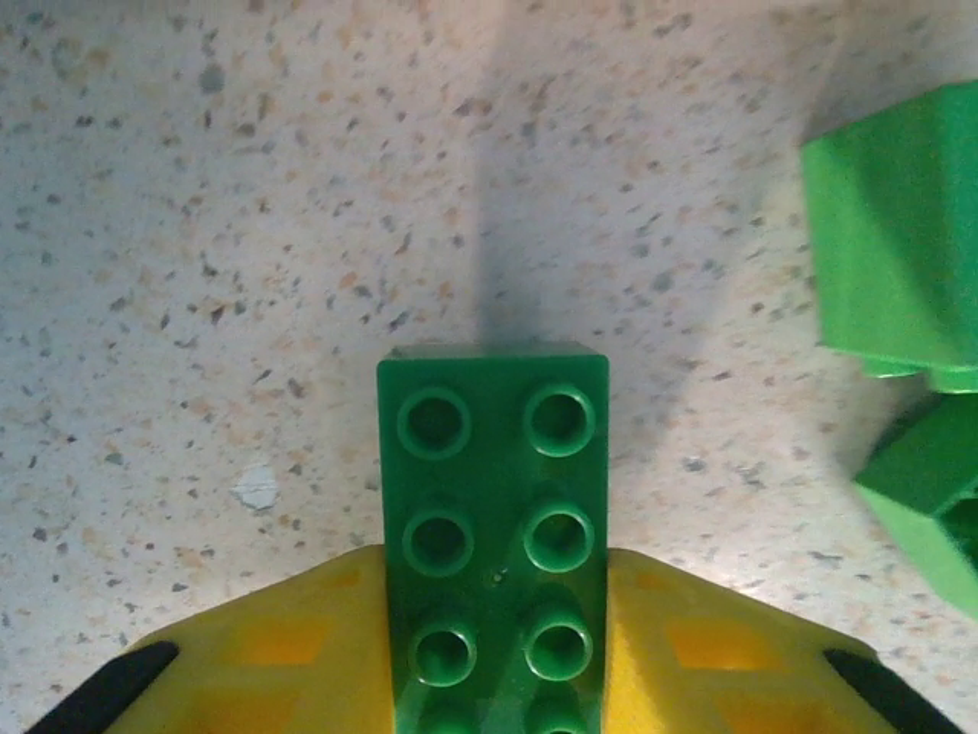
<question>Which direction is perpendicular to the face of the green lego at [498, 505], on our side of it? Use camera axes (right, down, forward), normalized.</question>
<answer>(0.02, 0.09, -1.00)</answer>
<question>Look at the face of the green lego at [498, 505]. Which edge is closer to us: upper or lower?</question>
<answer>The upper edge.</answer>
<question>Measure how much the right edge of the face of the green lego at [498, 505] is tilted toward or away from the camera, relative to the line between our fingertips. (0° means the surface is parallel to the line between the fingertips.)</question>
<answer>2° away from the camera.</answer>
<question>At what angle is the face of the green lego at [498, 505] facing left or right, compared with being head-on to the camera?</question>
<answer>2° right.</answer>
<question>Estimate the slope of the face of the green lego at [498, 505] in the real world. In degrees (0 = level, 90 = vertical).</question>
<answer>3°.</answer>
